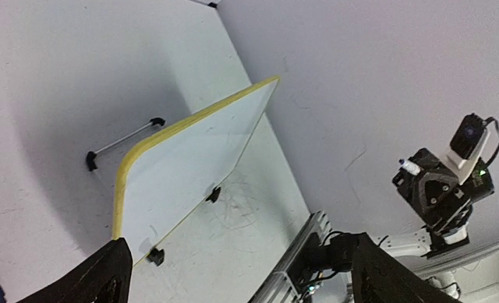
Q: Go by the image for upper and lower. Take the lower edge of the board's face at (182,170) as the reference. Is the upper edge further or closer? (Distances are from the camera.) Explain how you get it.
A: Normal (right, down, forward): (0.82, 0.55, -0.14)
Result: Closer
